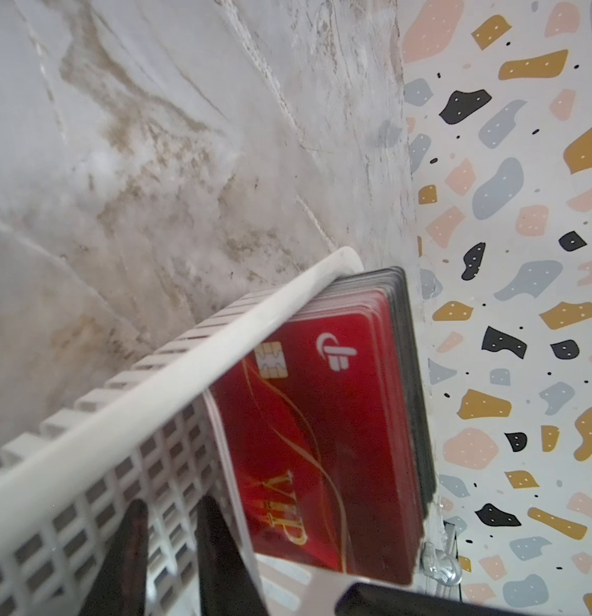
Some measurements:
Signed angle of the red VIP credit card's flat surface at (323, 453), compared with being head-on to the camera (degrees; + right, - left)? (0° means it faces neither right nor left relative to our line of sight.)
-13
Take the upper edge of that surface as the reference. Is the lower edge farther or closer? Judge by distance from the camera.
farther
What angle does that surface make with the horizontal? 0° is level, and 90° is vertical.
78°
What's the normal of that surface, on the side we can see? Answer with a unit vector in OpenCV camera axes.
x=-0.20, y=0.30, z=-0.93
